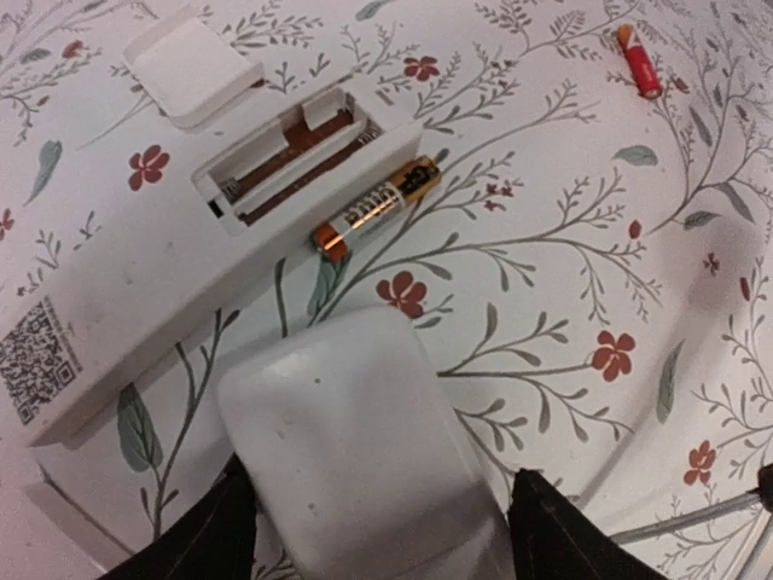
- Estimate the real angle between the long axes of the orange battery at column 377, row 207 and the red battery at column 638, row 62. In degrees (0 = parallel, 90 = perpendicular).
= 53°
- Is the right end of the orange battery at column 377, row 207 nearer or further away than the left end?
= Further away
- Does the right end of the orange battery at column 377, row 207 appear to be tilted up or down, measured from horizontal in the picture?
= Up
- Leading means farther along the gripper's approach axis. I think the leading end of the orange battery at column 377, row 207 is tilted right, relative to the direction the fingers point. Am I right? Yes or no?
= Yes
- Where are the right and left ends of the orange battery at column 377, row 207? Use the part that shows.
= column 436, row 164 and column 318, row 252
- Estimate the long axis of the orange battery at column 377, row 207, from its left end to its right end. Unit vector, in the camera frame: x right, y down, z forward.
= x=0.76, y=-0.62, z=0.21
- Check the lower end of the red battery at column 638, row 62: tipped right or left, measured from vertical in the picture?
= Right
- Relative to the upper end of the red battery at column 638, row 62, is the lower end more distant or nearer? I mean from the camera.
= Nearer
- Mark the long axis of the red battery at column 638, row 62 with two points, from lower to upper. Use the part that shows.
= column 654, row 99 and column 622, row 25
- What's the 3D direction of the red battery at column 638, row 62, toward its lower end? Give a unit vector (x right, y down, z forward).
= x=0.06, y=0.98, z=-0.17
